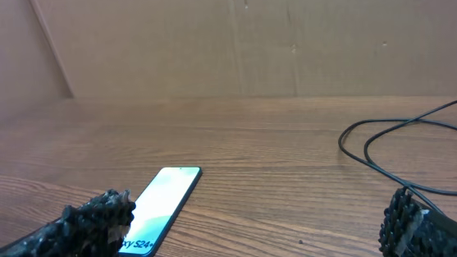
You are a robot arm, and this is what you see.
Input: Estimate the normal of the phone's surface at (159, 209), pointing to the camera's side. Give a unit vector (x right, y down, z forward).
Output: x=-0.23, y=-0.86, z=-0.46
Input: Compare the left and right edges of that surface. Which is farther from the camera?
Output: left
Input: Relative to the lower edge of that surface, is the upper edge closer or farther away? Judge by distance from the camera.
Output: farther away
